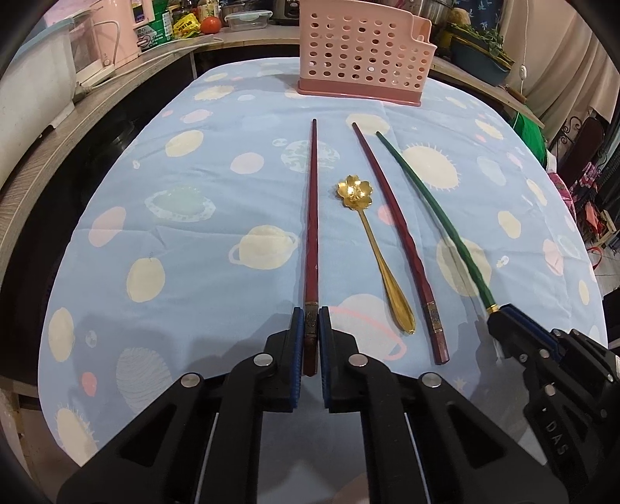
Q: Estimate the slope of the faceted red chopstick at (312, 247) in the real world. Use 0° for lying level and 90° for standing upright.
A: 2 degrees.
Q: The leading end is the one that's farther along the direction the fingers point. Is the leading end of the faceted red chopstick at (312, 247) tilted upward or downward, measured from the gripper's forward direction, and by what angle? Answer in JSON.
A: {"direction": "up", "degrees": 44}
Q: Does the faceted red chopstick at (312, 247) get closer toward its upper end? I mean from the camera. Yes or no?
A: No.
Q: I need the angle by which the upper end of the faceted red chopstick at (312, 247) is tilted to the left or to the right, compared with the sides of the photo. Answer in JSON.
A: {"direction": "right", "degrees": 1}
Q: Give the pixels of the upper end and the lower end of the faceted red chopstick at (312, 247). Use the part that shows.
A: (314, 119) and (310, 376)
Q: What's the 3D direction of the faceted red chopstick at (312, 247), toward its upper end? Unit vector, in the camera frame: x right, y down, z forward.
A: (0.02, -0.86, 0.51)
